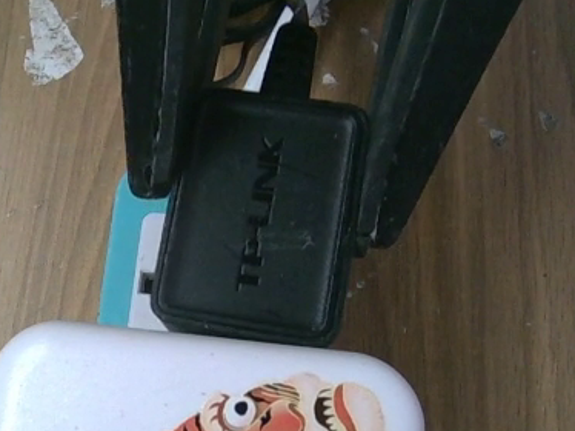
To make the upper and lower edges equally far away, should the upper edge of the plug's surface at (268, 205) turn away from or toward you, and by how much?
Turn it toward me by 18°.
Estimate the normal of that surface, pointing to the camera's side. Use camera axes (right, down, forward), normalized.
[0.02, -0.29, -0.96]
